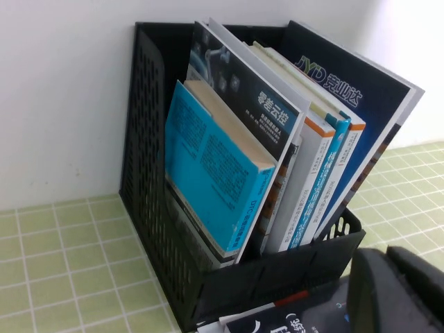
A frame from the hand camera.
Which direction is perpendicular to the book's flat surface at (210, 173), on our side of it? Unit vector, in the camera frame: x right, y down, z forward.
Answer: x=-0.82, y=0.08, z=-0.56
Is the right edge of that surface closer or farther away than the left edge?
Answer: closer
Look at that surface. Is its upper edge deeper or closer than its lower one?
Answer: closer
